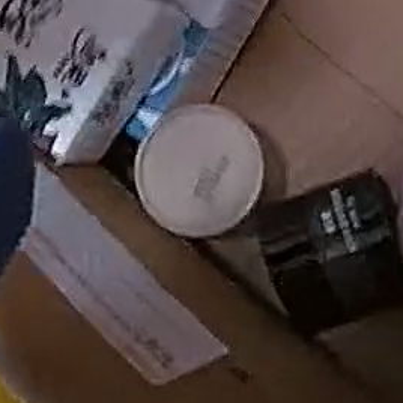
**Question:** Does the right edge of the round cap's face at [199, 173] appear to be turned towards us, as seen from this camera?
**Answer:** yes

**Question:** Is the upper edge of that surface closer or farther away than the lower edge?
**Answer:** farther away

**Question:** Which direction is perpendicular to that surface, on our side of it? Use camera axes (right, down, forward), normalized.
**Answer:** [-0.32, -0.14, -0.94]

